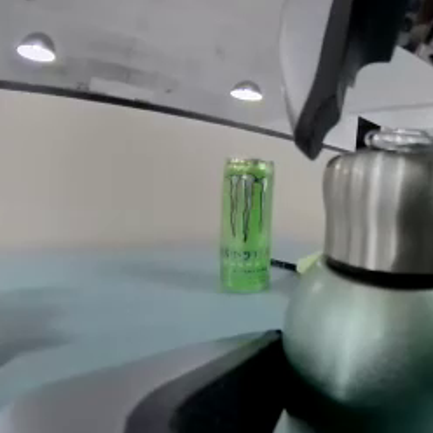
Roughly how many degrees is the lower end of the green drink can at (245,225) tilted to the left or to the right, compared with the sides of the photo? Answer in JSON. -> {"direction": "left", "degrees": 3}
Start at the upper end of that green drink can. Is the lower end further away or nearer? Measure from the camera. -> Further away
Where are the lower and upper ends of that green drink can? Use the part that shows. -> (244,292) and (251,158)
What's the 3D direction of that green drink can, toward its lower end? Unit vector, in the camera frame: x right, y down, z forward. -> (-0.04, 0.99, 0.13)
